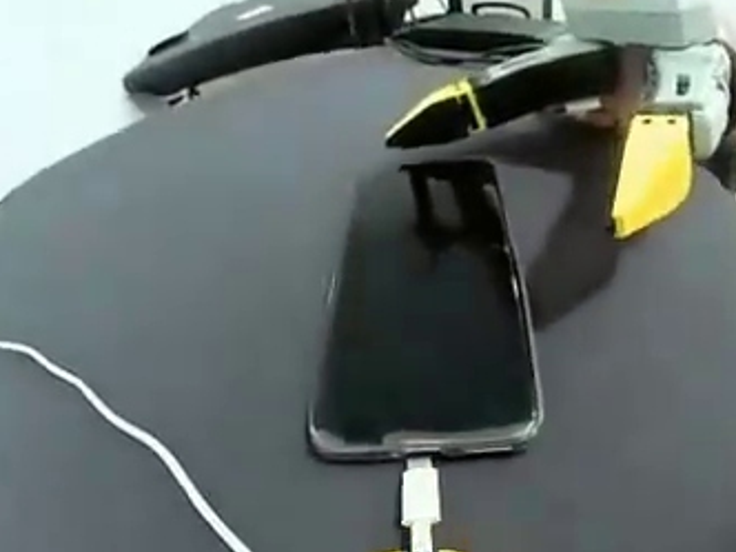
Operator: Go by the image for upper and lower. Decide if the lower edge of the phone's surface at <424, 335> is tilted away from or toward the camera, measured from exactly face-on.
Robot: Toward
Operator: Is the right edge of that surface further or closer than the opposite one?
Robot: Closer
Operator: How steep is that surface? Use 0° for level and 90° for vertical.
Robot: 2°
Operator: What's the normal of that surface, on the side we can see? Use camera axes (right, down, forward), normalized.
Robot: (-0.24, -0.73, -0.64)
